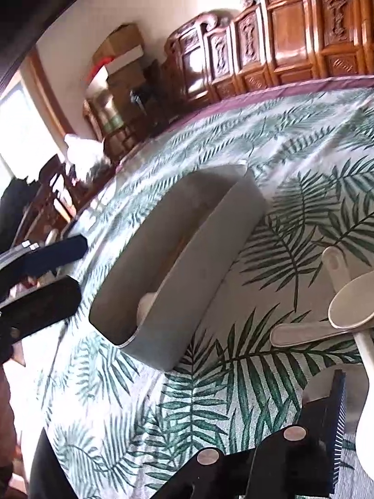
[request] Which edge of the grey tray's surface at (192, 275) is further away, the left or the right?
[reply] right
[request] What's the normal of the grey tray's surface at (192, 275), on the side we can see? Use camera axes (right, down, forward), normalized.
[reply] x=0.61, y=0.09, z=-0.79
